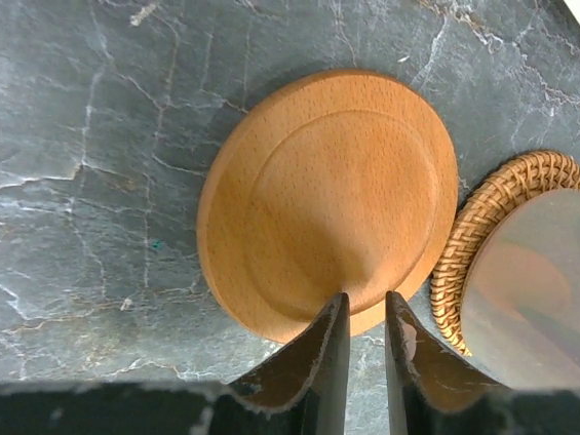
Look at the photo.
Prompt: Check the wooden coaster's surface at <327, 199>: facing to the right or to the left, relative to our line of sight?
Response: right

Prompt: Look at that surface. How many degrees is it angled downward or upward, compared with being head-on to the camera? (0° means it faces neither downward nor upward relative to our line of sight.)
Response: 19° down

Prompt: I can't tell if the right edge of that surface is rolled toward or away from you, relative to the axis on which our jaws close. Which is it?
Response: away

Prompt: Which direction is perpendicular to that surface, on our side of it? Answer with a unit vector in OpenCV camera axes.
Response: [0.37, 0.33, -0.87]

